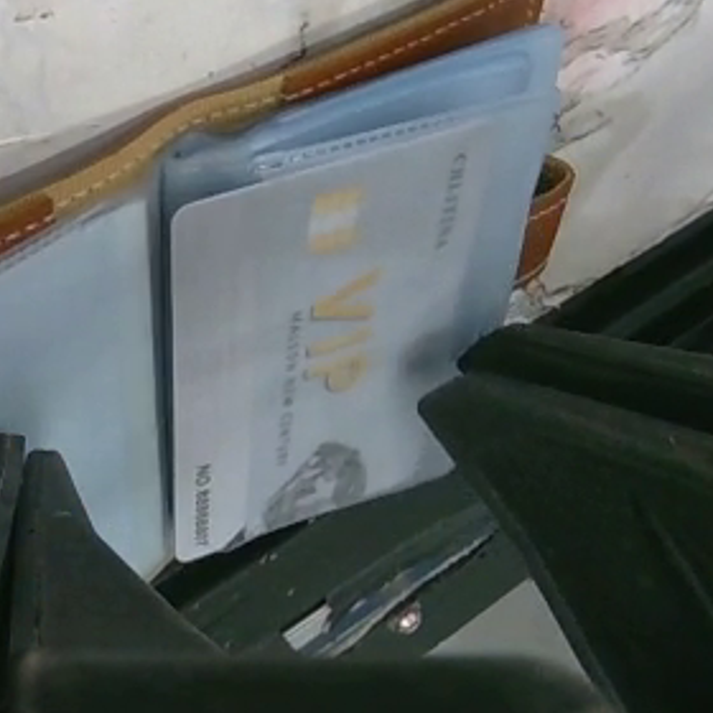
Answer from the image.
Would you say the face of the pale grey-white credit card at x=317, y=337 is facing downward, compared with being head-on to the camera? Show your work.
Normal (right, down, forward): x=0.56, y=0.61, z=-0.57
Result: Yes.
